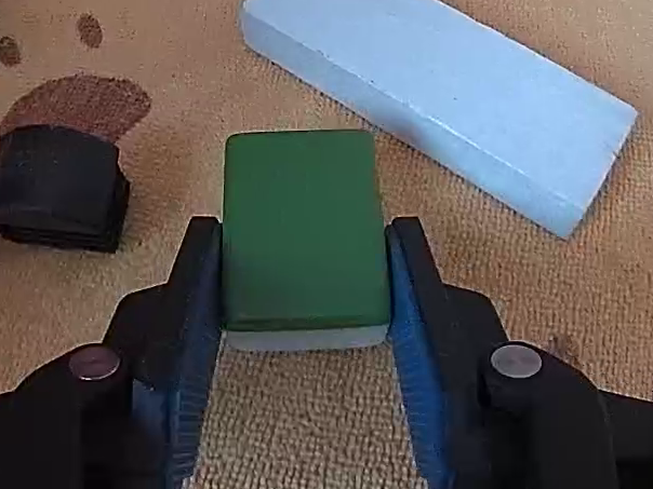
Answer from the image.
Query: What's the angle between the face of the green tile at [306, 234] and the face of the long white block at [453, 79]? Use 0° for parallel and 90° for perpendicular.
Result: 5 degrees
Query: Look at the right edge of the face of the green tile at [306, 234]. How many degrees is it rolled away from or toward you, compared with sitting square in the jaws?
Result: toward by 3 degrees
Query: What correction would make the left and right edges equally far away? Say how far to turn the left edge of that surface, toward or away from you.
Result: turn it toward me by 3 degrees
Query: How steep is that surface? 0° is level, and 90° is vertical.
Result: 1 degree
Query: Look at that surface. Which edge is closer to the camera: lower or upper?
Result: lower
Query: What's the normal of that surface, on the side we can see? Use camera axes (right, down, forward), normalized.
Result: (-0.02, -0.43, -0.90)
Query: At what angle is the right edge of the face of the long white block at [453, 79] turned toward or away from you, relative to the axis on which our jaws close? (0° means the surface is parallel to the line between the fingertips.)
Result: toward by 4 degrees
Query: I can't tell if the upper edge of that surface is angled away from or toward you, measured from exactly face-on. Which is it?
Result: away
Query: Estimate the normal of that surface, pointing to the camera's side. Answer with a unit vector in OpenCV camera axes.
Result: (-0.05, -0.36, -0.93)
